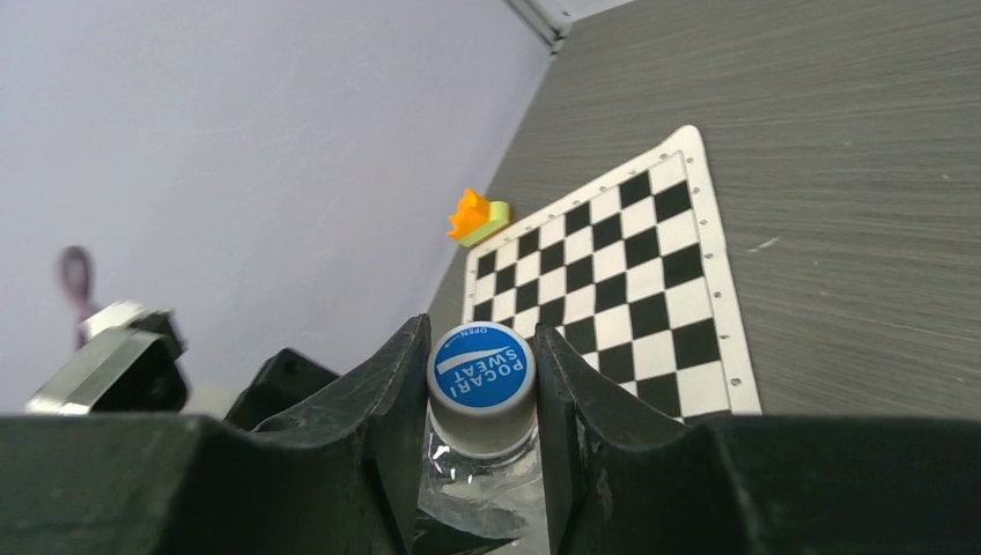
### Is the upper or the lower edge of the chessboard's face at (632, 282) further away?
The upper edge

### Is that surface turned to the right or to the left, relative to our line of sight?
To the left

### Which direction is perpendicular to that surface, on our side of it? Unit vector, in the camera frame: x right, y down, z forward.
x=-0.72, y=-0.42, z=-0.56

